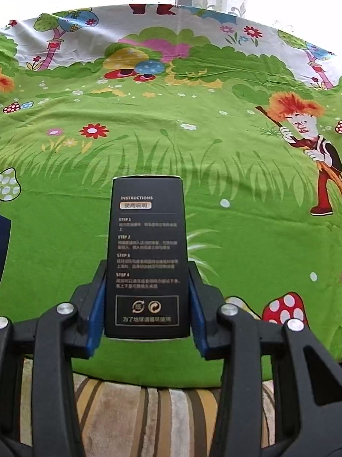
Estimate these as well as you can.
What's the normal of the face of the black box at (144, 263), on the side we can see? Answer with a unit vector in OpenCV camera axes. x=0.08, y=-0.35, z=-0.93
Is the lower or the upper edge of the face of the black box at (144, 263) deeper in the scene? Upper
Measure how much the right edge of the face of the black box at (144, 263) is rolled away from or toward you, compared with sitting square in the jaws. Toward by 1 degree
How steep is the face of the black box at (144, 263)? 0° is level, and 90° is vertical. 6 degrees
